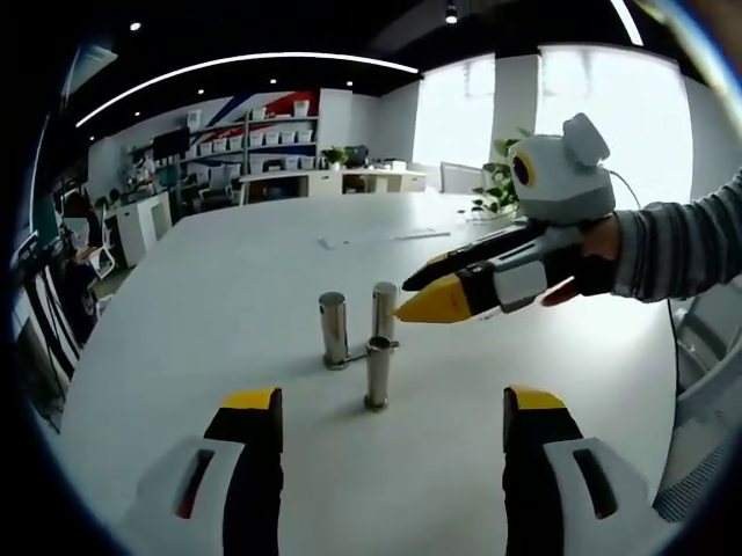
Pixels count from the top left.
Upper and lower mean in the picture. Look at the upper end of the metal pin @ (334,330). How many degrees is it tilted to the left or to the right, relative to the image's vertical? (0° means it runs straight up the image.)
left by 5°
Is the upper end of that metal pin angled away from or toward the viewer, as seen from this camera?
toward
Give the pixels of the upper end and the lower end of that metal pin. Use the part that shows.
(331,292) and (338,369)
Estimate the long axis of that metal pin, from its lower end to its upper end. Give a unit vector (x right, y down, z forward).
(0.02, -0.90, -0.44)
